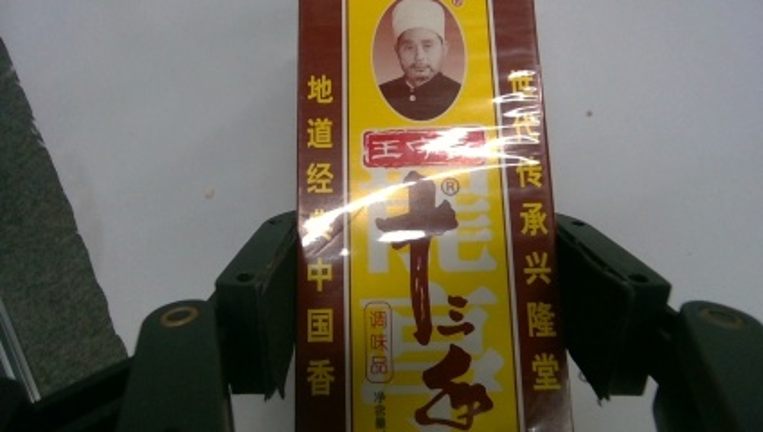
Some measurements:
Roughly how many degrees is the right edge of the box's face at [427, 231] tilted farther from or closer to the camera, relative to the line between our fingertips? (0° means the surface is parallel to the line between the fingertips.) closer to the camera by 1 degree
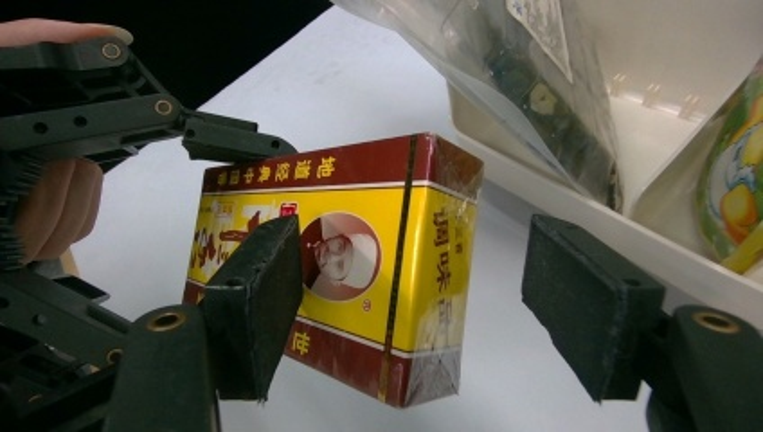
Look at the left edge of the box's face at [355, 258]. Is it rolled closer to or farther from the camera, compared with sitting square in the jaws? farther from the camera
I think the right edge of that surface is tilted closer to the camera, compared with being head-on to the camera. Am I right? yes
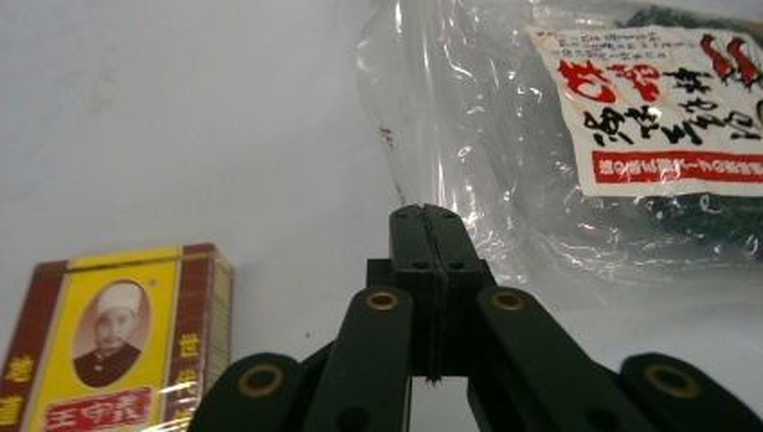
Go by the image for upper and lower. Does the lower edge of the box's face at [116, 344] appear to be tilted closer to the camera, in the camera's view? yes
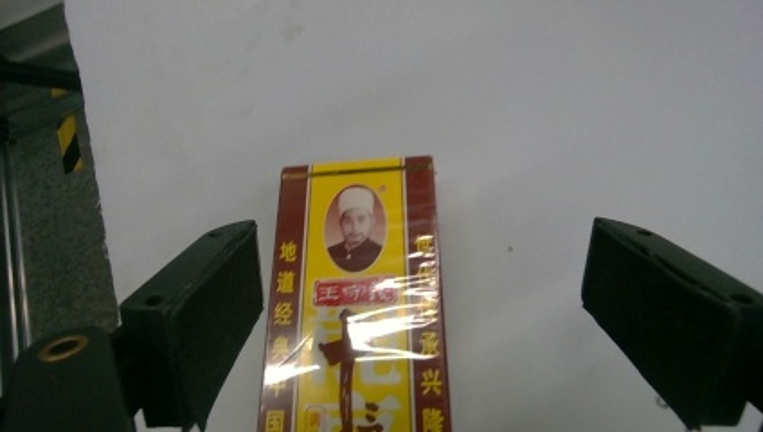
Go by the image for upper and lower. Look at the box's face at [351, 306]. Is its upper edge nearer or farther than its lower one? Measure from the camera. farther
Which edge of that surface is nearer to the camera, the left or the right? the right edge
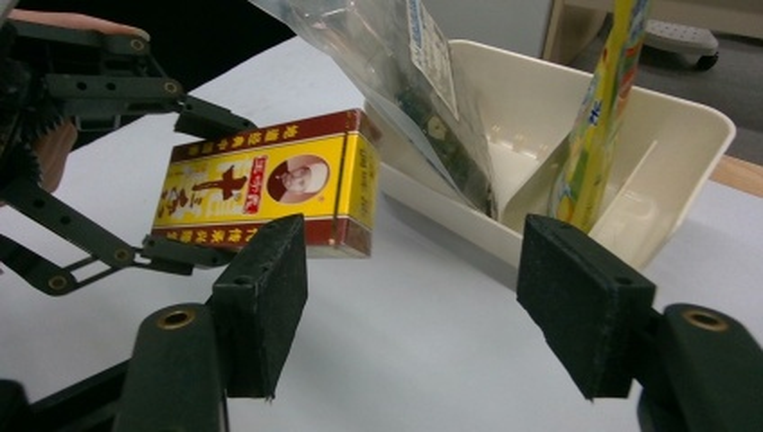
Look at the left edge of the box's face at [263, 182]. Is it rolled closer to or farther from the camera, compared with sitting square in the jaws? farther from the camera
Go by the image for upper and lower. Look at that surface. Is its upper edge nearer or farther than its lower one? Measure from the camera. farther
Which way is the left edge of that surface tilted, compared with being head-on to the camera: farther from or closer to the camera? farther from the camera
